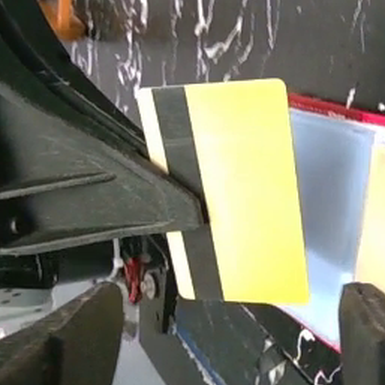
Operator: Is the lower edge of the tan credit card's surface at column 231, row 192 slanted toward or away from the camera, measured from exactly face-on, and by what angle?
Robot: 24° away from the camera
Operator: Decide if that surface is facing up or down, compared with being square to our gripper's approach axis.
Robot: up
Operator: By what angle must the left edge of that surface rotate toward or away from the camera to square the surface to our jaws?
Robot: turn it 18° toward the camera
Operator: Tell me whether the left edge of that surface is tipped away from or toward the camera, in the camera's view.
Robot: away from the camera
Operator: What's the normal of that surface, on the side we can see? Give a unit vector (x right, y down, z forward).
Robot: x=-0.39, y=0.38, z=-0.84
